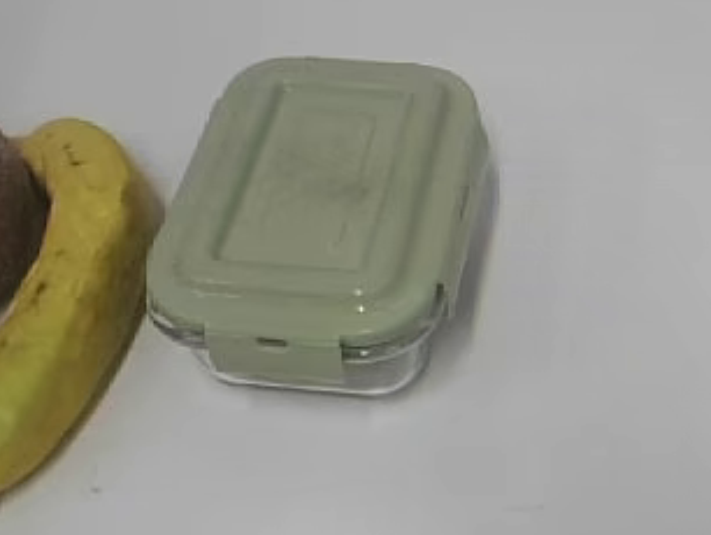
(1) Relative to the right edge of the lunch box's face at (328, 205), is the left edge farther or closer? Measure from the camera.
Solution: Farther.
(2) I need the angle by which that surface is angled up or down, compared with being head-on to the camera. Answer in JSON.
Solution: {"direction": "up", "degrees": 47}
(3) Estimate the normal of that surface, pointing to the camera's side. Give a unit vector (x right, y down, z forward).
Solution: [-0.12, -0.69, -0.72]
